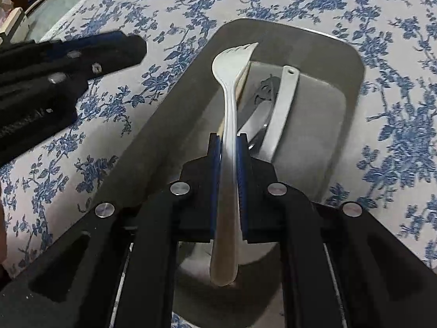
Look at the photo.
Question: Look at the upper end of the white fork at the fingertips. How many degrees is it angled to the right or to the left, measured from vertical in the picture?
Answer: right by 1°

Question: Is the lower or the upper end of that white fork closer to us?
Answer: lower

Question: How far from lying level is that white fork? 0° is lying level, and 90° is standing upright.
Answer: 8°

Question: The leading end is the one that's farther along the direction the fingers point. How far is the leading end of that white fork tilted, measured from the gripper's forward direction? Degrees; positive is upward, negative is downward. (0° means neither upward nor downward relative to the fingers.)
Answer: 46

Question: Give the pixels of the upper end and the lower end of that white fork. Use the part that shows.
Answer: (230, 41) and (226, 286)

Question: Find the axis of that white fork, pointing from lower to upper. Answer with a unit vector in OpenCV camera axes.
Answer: x=0.03, y=-0.98, z=0.18

